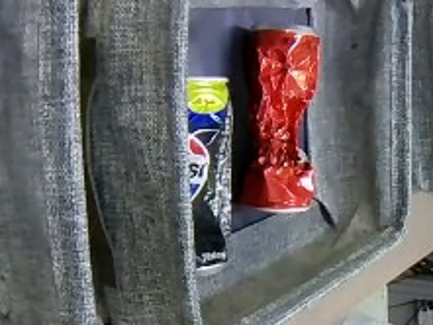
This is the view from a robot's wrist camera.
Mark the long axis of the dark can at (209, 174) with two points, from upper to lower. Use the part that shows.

(209, 78) and (212, 270)

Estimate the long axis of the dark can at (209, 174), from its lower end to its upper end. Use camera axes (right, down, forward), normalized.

x=-0.02, y=-0.97, z=-0.22

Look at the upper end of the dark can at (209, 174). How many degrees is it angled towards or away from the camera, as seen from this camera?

14 degrees towards.

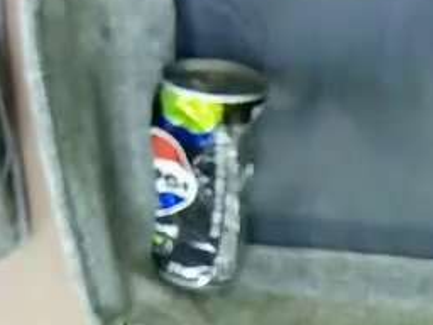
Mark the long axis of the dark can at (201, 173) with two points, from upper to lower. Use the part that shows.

(210, 59) and (193, 289)

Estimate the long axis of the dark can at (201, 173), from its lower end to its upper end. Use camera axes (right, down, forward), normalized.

x=0.07, y=-0.83, z=-0.55

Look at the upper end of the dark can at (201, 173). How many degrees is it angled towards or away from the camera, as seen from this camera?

36 degrees towards.

